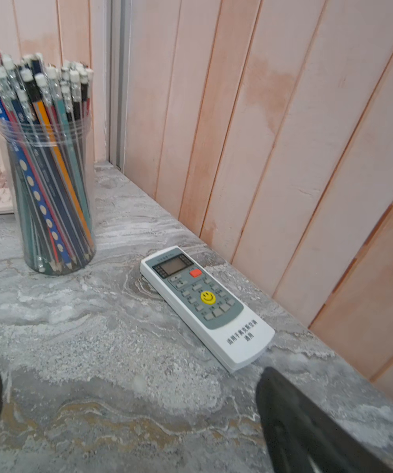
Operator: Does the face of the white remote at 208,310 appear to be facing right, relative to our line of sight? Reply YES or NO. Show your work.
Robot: Normal (right, down, forward): x=0.19, y=-0.80, z=-0.57
Result: YES
